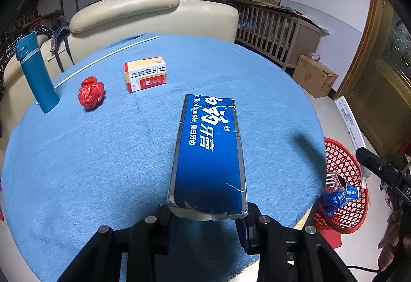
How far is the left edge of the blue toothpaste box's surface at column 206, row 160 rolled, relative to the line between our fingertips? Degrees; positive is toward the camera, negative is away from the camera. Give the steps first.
Normal (right, down, forward): (0.12, -0.61, -0.78)
Line between the fingertips: (1.00, 0.01, 0.02)
Result: 6
